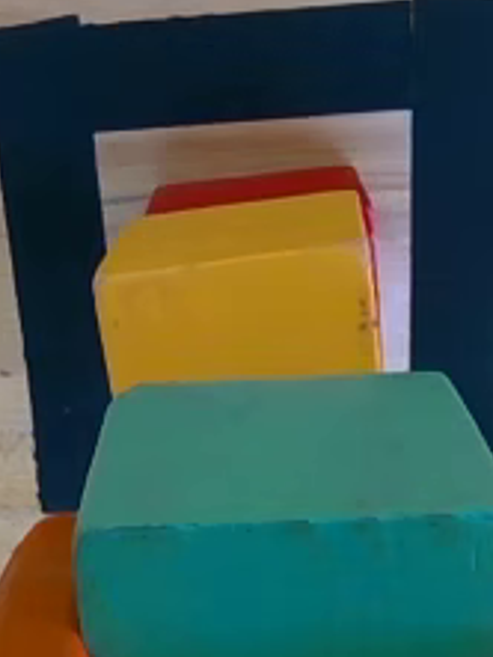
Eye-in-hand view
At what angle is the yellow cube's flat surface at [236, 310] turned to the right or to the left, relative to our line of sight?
to the left by 2°
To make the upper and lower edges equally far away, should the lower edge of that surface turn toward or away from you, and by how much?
turn it toward me by 16°
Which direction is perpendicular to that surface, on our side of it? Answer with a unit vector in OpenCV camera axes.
x=-0.02, y=0.29, z=-0.96
